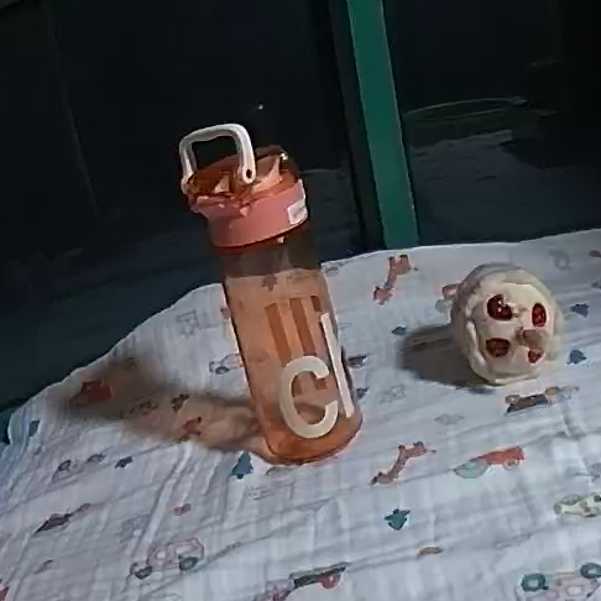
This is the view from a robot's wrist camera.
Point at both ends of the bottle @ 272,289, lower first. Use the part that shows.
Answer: 320,458 and 231,118
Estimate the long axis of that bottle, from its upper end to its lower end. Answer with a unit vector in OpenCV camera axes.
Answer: [0.25, 0.92, 0.29]
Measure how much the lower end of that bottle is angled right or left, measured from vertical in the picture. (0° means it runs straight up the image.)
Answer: 15° right
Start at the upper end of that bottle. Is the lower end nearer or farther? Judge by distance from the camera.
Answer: farther
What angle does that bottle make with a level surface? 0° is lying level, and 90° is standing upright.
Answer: 89°
